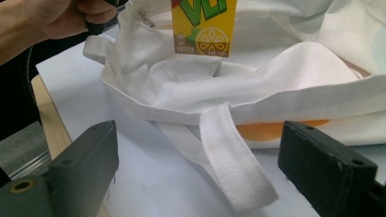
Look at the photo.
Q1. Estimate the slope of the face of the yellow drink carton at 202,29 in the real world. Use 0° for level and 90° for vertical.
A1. 88 deg.

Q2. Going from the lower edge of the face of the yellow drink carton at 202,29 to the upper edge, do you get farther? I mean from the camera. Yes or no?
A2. No.

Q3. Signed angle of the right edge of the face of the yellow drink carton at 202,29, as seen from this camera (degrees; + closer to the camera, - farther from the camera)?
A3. 7

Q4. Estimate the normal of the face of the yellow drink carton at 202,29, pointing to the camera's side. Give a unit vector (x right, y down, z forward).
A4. x=-0.16, y=0.68, z=-0.72

